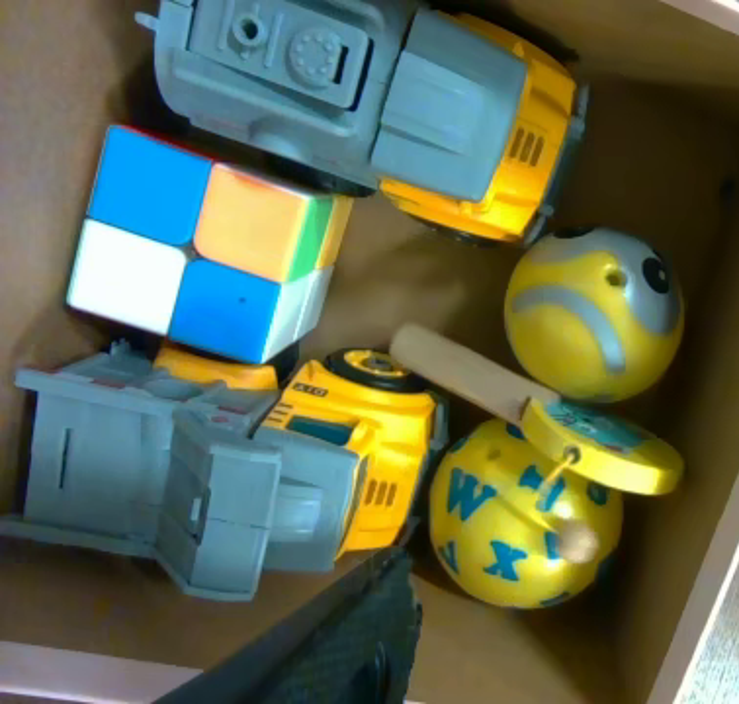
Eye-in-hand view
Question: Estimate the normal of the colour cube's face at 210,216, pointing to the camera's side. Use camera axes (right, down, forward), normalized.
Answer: x=-0.20, y=0.25, z=-0.95

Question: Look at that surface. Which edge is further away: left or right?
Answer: left

